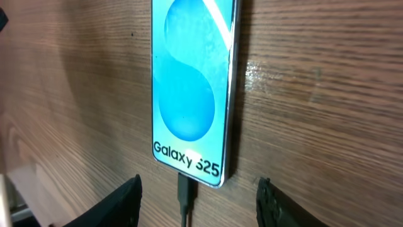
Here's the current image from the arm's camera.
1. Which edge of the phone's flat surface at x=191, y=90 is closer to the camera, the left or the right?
right
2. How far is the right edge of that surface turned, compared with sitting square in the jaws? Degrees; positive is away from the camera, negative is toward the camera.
-36
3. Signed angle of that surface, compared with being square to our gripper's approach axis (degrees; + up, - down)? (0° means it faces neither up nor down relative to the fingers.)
14
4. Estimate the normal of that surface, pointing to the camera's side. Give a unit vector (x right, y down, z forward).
(-0.58, 0.14, -0.80)
